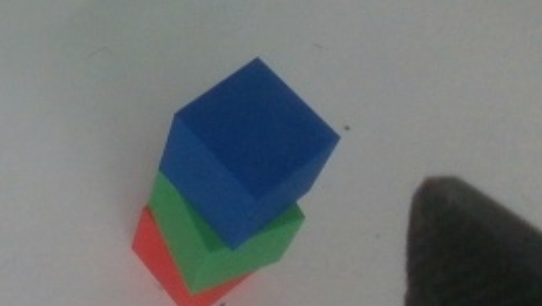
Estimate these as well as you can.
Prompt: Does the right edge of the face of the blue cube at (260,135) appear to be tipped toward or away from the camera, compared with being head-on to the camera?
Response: away from the camera

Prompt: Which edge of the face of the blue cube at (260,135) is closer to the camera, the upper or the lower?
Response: the lower edge

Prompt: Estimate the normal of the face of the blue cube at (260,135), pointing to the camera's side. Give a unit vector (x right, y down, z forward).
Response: (0.15, -0.51, -0.85)

